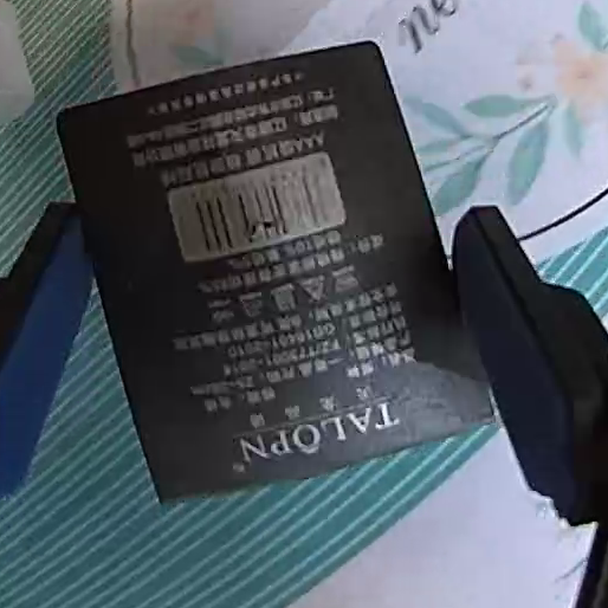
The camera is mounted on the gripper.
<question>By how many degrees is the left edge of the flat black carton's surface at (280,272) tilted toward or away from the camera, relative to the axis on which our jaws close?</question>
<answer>0 degrees.</answer>
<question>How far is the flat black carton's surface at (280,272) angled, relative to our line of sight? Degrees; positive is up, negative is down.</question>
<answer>-2</answer>
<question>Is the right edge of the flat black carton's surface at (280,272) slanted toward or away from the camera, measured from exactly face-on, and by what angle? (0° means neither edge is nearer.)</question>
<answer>1 degree away.</answer>
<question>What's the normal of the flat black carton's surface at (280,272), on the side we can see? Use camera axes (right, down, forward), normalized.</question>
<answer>[0.05, 0.07, -1.00]</answer>
